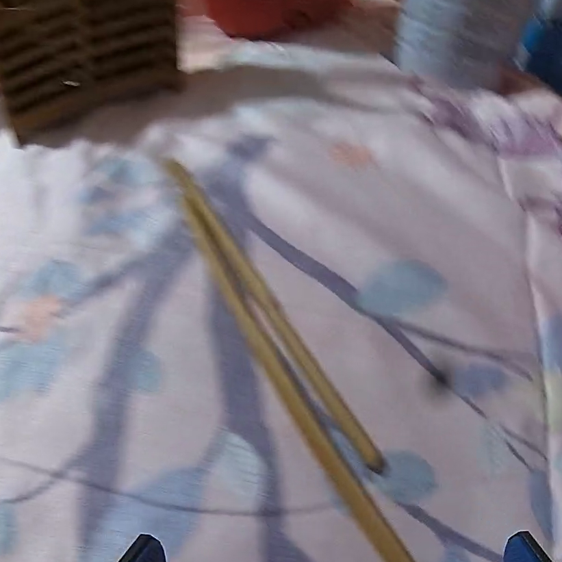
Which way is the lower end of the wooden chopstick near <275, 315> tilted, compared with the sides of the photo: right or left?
Right.

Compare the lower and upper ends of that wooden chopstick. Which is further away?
Upper.

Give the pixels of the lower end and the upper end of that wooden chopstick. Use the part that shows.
<380, 473> and <170, 159>

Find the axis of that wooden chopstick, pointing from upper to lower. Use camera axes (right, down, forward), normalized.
(0.48, 0.68, -0.56)

